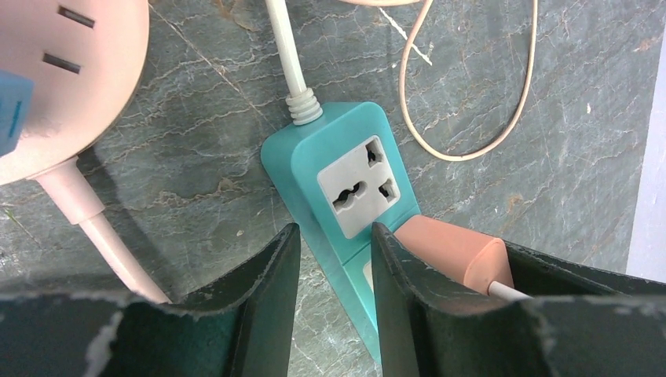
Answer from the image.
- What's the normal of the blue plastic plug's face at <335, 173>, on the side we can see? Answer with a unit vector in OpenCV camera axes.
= [0.51, 0.17, -0.84]
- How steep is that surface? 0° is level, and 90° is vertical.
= 1 deg
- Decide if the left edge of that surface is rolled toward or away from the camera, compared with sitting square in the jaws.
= Toward the camera
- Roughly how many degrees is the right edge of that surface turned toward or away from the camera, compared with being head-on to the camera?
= 32 deg away from the camera
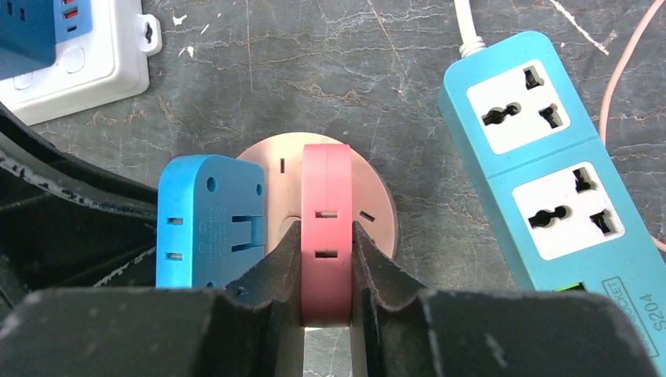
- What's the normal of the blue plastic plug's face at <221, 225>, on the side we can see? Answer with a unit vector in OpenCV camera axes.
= [0.95, -0.03, -0.30]
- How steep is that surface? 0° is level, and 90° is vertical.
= 85 deg
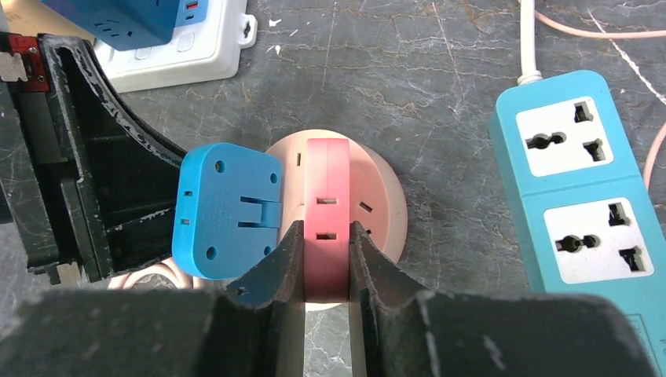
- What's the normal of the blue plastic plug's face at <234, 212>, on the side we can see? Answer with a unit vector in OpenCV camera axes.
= [0.85, -0.05, -0.53]
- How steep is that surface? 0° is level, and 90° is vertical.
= 77 deg
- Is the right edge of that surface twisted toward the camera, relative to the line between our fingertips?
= No
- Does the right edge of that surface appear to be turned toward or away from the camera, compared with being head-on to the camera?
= Away from the camera
